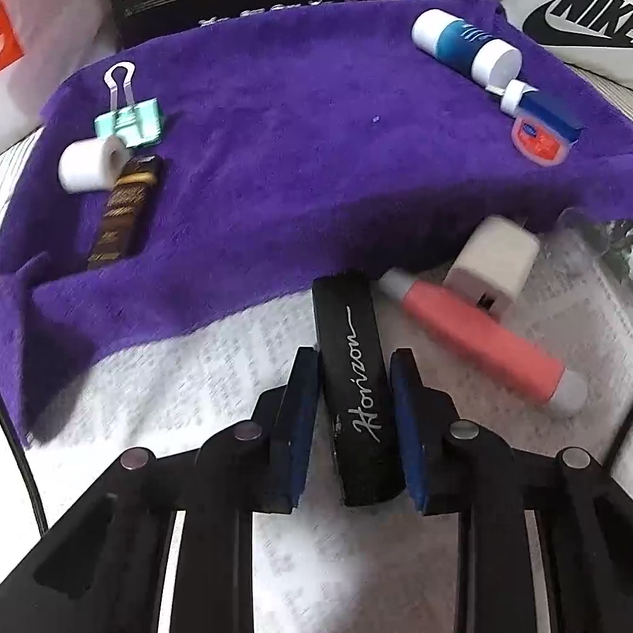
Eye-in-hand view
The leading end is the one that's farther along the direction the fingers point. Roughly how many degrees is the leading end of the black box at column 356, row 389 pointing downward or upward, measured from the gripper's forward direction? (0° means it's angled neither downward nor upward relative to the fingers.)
Upward by 44°.
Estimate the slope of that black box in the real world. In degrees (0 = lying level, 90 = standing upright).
0°.
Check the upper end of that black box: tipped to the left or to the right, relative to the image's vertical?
To the left.
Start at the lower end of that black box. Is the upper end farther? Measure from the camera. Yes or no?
Yes.
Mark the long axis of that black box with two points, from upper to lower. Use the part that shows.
column 338, row 275 and column 376, row 503
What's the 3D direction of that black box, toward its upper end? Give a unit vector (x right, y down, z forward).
x=-0.11, y=-0.91, z=0.40
